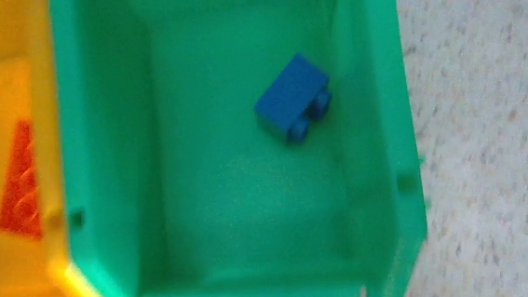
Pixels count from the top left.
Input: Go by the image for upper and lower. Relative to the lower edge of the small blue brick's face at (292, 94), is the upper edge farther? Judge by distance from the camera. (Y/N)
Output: Y
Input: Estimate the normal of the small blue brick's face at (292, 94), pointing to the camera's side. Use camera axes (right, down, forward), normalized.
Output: [-0.09, -0.24, -0.97]
